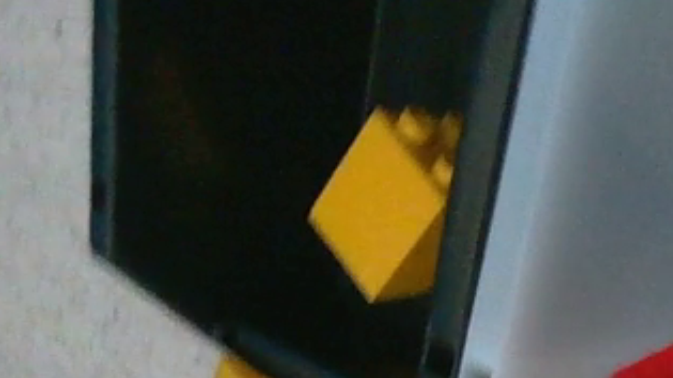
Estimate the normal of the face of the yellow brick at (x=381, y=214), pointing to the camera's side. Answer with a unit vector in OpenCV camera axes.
[-0.69, 0.03, -0.72]
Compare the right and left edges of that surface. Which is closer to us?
Right.
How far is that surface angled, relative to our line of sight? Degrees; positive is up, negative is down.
-4
